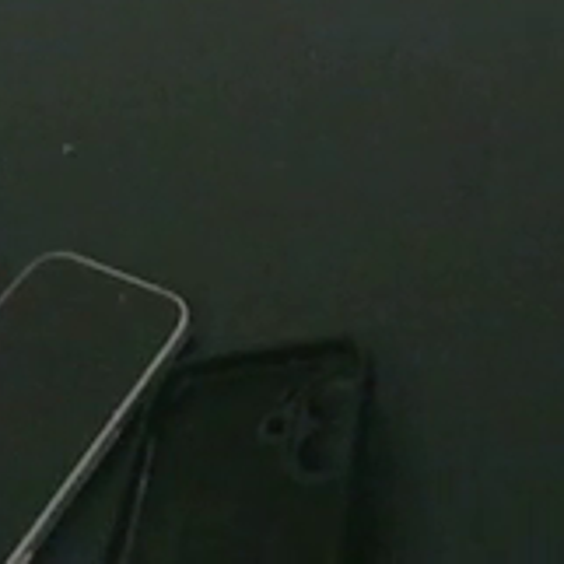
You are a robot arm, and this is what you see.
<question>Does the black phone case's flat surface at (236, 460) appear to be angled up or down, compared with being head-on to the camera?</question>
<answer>Up</answer>
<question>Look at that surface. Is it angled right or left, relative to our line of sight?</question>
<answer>Left</answer>
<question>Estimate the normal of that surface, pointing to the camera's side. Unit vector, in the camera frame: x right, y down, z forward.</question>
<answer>[-0.24, -0.62, -0.75]</answer>
